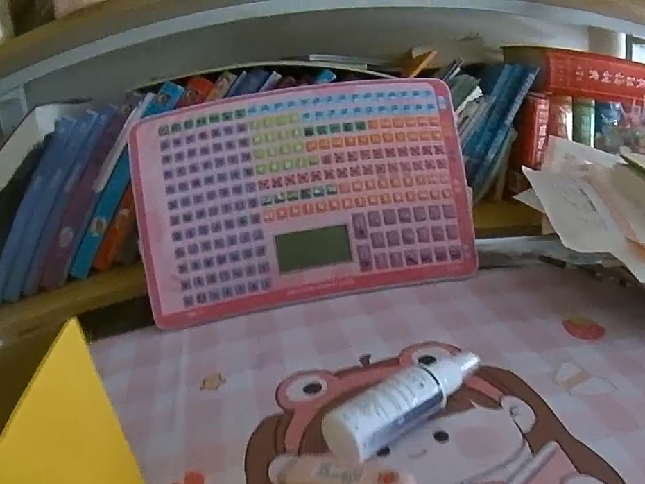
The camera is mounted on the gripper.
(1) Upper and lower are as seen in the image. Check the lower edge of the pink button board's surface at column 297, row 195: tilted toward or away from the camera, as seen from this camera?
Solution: toward the camera
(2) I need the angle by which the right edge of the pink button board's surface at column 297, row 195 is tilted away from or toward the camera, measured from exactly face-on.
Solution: 3° away from the camera
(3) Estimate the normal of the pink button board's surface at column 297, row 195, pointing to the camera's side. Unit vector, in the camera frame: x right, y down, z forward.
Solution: x=0.09, y=-0.12, z=-0.99
